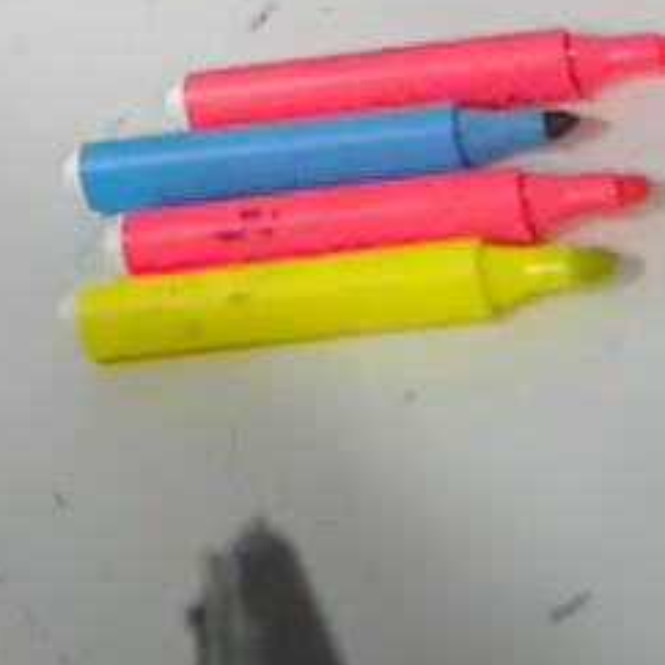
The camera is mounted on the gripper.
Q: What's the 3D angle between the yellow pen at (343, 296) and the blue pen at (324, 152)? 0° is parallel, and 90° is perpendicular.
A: 2 degrees.
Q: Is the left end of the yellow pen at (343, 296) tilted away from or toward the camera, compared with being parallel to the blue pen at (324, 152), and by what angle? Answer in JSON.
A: {"direction": "toward", "degrees": 1}
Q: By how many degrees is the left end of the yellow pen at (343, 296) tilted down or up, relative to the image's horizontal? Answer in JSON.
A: {"direction": "down", "degrees": 7}
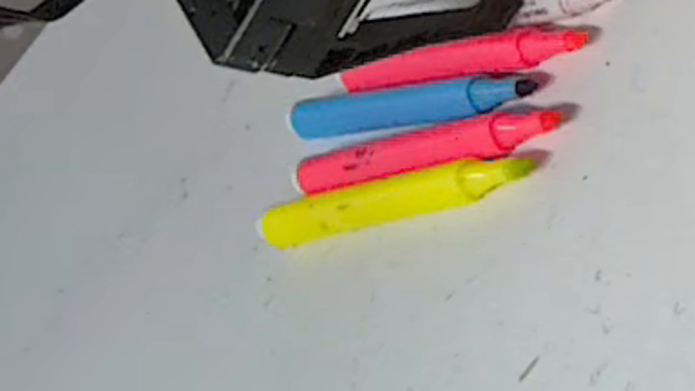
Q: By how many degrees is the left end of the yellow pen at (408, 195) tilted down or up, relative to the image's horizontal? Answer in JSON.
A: {"direction": "down", "degrees": 14}
